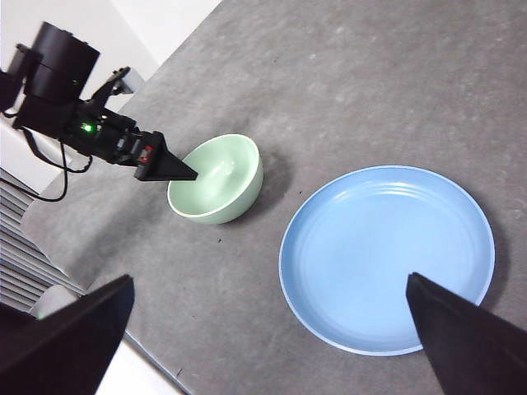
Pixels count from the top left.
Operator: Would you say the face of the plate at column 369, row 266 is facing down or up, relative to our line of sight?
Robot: up
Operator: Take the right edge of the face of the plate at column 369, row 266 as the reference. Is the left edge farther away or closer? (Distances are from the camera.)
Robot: farther away
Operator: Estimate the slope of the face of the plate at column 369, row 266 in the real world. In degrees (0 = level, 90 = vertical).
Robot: 2°
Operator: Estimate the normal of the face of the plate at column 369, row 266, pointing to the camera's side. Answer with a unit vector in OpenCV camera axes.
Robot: [-0.40, -0.55, -0.73]
